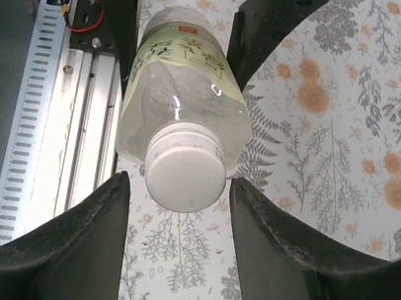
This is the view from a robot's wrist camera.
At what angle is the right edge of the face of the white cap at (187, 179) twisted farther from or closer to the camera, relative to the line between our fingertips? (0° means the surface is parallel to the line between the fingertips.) 2 deg farther from the camera.
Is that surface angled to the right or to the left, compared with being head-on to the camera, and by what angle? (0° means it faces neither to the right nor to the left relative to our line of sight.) 2 deg to the right.
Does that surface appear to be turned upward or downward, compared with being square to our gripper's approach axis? Upward.
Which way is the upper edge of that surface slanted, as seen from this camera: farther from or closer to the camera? Closer to the camera.
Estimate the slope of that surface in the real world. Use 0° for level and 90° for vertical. 40 deg.
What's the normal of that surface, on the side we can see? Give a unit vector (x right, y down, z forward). x=0.06, y=0.45, z=-0.89
